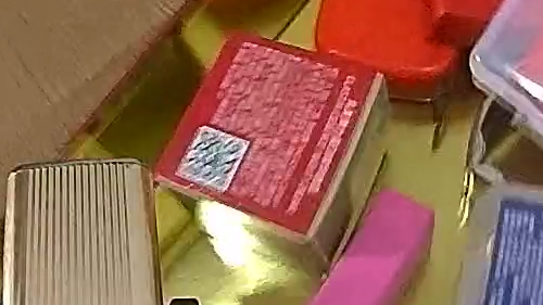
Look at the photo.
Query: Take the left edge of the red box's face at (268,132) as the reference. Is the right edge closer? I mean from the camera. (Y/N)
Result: Y
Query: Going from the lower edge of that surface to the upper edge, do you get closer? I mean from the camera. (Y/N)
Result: N
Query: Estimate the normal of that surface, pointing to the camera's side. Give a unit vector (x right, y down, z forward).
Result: (-0.21, -0.40, -0.89)
